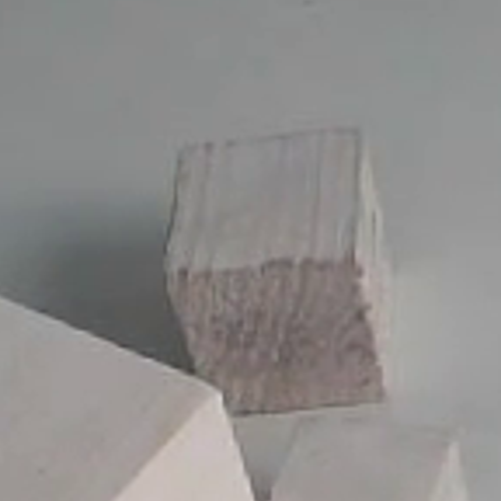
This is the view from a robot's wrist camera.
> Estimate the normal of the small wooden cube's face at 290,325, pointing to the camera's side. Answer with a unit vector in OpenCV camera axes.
x=-0.07, y=0.66, z=-0.75
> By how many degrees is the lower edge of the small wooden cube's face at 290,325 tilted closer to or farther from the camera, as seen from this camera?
farther by 43 degrees
